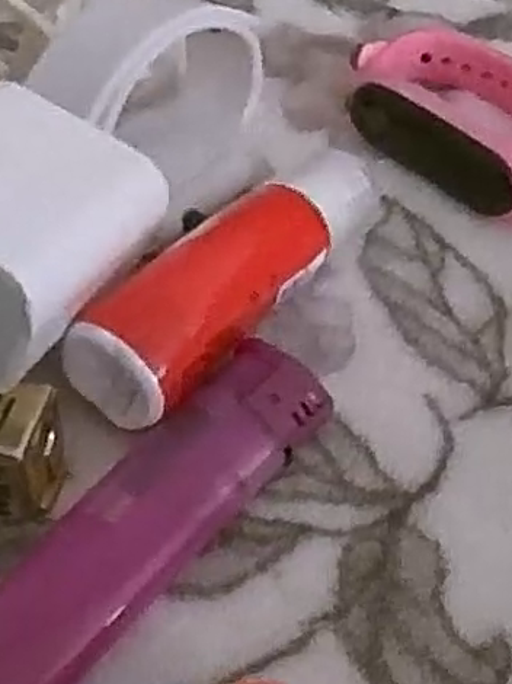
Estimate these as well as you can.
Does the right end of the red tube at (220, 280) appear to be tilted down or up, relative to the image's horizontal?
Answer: Up.
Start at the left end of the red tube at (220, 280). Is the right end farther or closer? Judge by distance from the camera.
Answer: Farther.
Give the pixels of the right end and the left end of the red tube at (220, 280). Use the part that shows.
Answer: (364, 172) and (81, 397)
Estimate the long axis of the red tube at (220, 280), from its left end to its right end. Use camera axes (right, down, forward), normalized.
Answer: [0.59, -0.54, 0.60]
